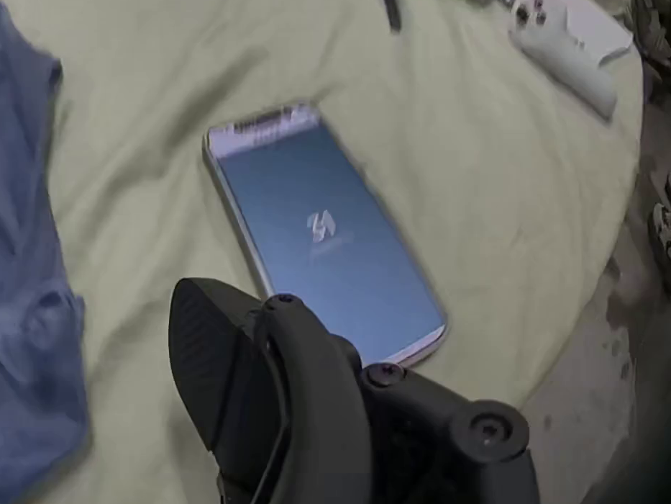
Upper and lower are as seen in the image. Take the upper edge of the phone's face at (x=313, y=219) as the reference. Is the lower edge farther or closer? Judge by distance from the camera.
closer
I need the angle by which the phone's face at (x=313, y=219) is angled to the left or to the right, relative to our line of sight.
13° right
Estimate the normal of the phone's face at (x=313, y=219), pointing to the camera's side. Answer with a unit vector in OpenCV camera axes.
(0.24, -0.48, -0.84)
